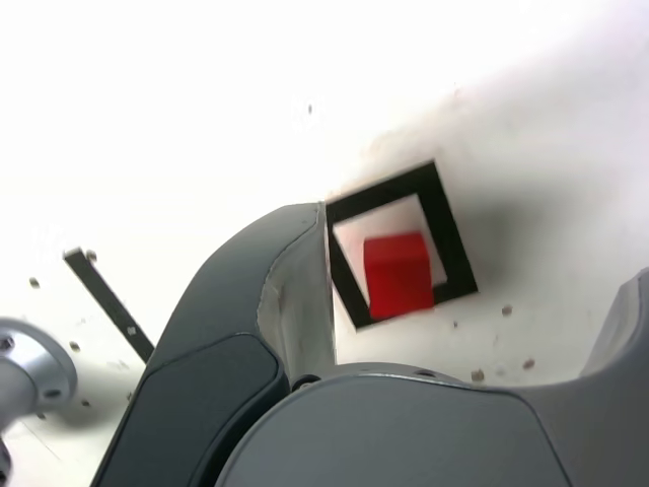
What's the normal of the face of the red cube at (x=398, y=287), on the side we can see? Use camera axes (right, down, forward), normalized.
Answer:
(-0.09, 0.35, -0.93)
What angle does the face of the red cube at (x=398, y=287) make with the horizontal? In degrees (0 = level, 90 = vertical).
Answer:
4 degrees
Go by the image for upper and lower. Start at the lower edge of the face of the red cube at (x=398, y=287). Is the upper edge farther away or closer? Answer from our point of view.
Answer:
closer
